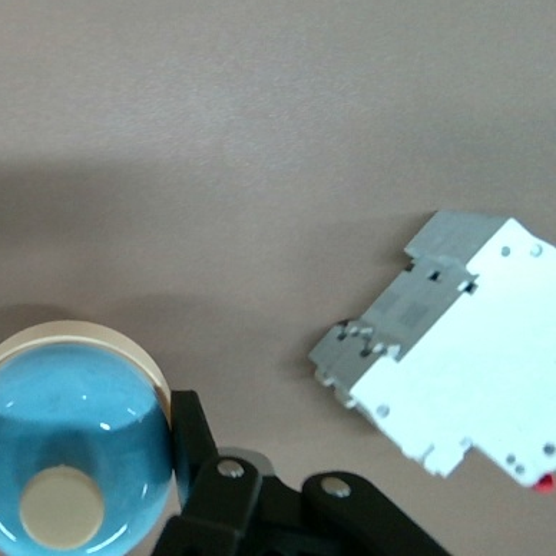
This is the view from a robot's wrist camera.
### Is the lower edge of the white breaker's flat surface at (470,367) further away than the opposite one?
Yes

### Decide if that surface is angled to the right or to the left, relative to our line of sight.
To the right

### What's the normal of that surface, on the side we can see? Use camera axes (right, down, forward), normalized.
[0.30, 0.20, -0.93]

